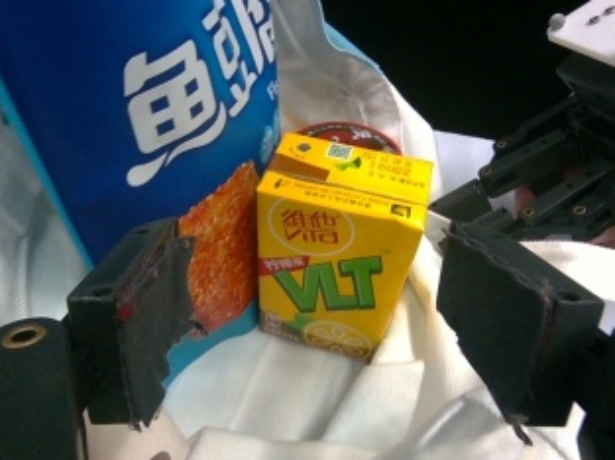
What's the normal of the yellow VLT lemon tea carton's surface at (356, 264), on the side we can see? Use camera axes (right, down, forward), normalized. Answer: [-0.25, 0.68, -0.69]
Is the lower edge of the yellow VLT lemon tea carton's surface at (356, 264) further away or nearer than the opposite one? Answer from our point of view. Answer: Further away.
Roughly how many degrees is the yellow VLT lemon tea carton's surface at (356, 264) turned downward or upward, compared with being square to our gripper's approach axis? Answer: Down by 29 deg.
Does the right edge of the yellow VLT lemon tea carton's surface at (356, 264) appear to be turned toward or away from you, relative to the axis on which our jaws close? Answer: Toward.
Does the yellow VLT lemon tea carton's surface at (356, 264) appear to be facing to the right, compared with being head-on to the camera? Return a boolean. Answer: False
